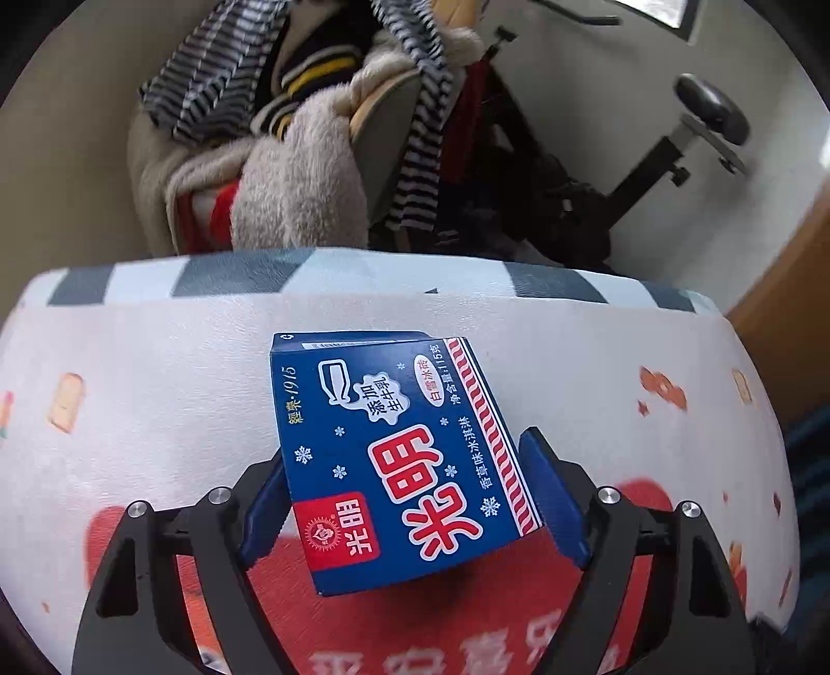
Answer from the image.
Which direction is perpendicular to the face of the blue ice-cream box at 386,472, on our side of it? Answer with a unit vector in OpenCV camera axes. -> (0.28, -0.44, -0.85)
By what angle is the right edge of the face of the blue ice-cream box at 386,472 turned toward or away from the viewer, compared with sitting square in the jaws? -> away from the viewer by 15 degrees
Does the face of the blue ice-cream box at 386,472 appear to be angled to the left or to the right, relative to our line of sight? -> to the right
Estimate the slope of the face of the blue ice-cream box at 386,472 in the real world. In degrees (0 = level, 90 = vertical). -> 11 degrees
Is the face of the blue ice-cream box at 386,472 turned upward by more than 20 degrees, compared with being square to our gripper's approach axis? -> yes
